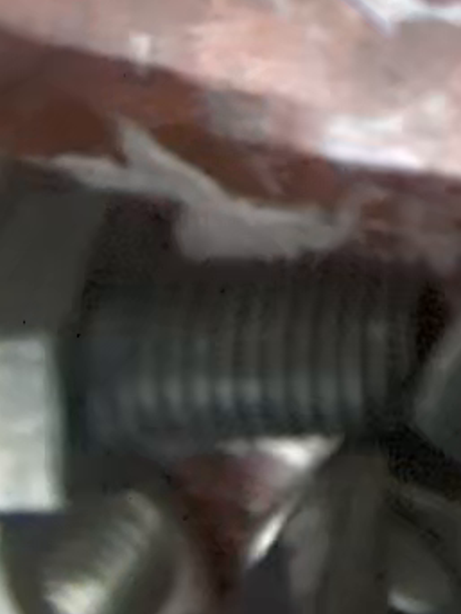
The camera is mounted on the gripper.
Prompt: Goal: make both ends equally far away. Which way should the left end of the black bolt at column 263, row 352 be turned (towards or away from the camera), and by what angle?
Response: Turn it 17° towards the camera

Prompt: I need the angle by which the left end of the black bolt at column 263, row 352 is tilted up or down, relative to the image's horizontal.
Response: 2° down

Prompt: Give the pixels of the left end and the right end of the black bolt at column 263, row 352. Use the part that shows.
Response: column 78, row 358 and column 436, row 347

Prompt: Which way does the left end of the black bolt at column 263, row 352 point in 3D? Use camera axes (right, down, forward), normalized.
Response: x=-0.95, y=-0.03, z=0.31

